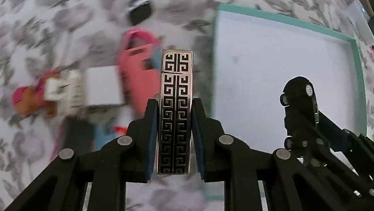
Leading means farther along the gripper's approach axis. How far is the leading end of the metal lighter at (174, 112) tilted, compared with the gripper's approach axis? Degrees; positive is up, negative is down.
55

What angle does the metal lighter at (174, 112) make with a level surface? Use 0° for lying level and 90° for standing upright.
2°

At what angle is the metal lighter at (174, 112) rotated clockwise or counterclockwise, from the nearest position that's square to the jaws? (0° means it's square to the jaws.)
3° clockwise

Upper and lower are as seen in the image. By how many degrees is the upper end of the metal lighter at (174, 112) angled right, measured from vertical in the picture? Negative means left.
3

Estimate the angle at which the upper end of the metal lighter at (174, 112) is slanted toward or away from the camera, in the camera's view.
2° away

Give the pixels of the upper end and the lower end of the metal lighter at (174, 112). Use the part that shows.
(177, 50) and (171, 175)

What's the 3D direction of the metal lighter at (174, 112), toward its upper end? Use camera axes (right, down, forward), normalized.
[0.04, -1.00, 0.08]

